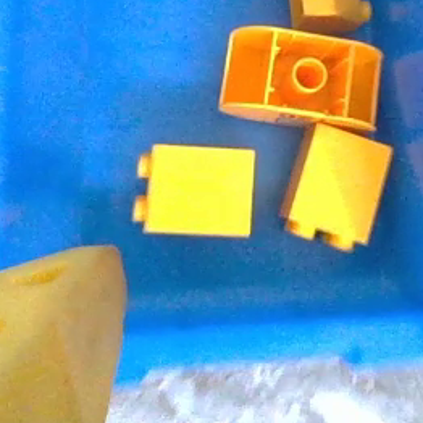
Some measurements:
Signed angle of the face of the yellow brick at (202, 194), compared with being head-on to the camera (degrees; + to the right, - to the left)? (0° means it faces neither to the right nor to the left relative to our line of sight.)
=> 0
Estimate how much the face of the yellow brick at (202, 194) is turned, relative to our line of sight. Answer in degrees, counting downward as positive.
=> 1
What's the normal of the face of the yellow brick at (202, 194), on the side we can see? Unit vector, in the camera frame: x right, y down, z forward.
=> x=0.02, y=0.04, z=-1.00
